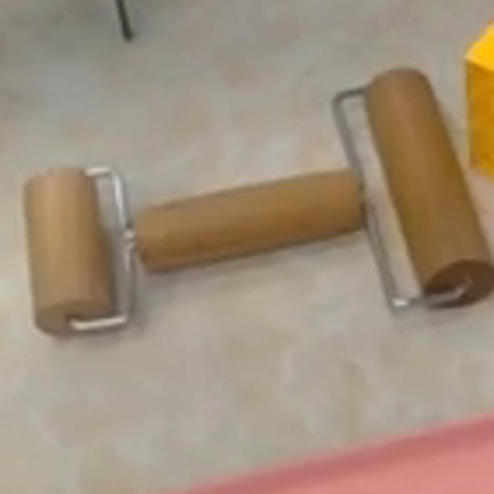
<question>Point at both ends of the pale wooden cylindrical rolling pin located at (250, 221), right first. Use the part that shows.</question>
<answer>(362, 198) and (137, 244)</answer>
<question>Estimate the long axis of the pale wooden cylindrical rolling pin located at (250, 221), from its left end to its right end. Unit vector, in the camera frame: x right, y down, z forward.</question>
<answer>x=0.98, y=-0.20, z=0.04</answer>
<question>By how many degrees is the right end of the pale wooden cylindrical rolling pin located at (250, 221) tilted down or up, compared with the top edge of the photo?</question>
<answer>11° up</answer>
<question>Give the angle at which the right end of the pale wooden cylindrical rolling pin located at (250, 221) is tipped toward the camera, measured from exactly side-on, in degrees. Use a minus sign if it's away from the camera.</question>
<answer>-3</answer>
